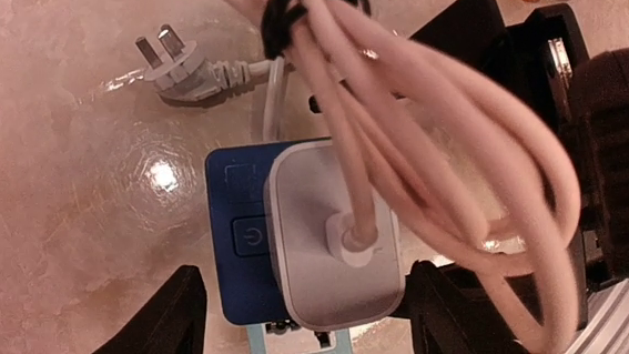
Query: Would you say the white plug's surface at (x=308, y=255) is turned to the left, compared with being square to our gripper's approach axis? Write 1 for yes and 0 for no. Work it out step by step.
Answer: Normal (right, down, forward): x=0.16, y=-0.09, z=-0.98
Fingers: x=-0.03, y=-0.63, z=0.78
Result: 0
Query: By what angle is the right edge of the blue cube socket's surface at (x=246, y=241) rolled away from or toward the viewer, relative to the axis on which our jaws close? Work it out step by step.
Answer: Normal (right, down, forward): x=0.13, y=-0.11, z=-0.99
Line between the fingertips: x=1.00, y=-0.03, z=0.02
Result: Away from the viewer by 6°.
